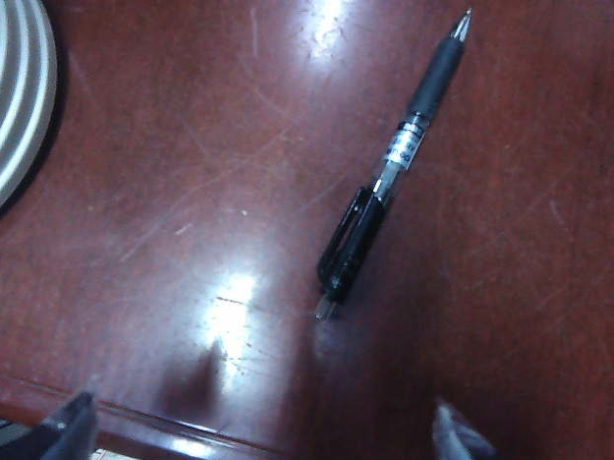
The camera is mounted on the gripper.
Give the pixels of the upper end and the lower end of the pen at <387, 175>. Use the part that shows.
<474, 9> and <312, 315>

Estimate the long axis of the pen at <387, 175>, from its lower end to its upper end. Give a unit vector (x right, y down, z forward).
(0.47, -0.87, 0.13)

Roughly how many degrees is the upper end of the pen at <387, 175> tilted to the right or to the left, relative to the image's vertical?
Right by 28°

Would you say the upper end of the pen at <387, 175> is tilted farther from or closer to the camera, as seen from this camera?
Farther

